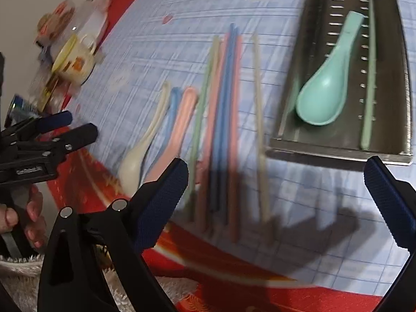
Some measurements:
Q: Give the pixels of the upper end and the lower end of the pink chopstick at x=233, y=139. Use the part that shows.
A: x=239, y=35 and x=234, y=242
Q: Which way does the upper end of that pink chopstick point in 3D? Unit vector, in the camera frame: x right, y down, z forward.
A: [0.07, -0.97, 0.25]
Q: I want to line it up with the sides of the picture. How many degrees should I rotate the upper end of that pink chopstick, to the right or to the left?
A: Turn it to the left by 1 degree
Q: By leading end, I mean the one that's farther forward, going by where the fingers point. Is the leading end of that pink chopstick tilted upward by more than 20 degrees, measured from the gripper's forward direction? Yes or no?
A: Yes
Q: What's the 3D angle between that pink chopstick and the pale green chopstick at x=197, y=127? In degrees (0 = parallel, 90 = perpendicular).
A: 4 degrees
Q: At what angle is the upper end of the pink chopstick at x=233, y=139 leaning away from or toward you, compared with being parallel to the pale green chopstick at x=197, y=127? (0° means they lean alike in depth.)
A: Away from me by 2 degrees
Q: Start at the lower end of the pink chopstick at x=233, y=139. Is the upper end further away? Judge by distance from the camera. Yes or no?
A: Yes
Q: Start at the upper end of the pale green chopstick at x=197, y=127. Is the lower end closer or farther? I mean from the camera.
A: Closer
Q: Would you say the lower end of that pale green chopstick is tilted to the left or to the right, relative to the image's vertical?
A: To the left
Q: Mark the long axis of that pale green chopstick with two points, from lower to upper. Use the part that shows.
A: x=188, y=220 and x=216, y=35
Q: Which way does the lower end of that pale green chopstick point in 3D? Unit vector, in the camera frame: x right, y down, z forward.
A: [-0.12, 0.97, -0.21]
